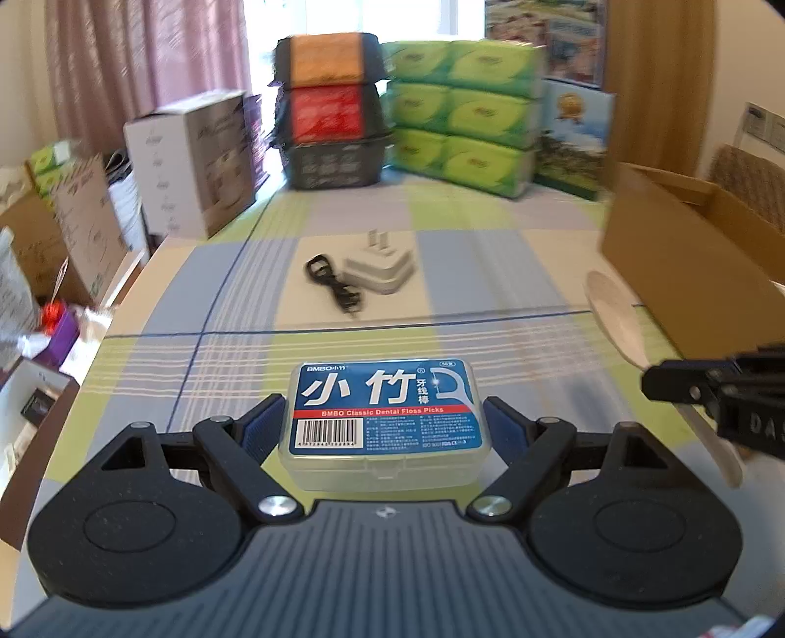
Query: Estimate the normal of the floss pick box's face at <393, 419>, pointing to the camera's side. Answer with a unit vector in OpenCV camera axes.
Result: x=0.00, y=-0.76, z=-0.65
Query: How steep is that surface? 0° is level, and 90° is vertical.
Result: 1 degree
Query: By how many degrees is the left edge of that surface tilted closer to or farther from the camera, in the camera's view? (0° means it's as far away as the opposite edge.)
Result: 0 degrees
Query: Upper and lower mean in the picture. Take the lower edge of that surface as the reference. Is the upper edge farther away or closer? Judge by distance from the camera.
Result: farther away
